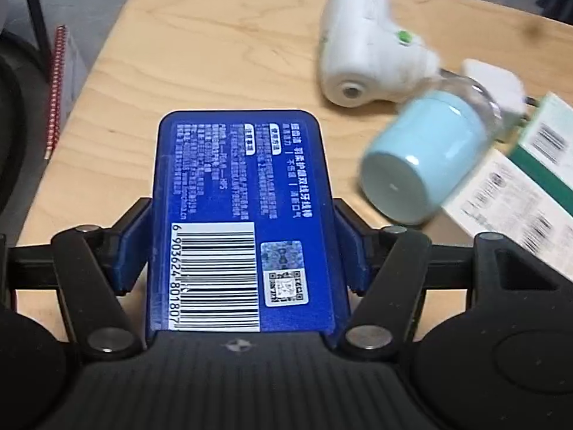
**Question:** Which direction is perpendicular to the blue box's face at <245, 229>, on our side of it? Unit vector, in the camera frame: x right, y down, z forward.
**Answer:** [0.10, -0.42, -0.90]

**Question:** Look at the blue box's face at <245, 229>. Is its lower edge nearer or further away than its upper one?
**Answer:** nearer

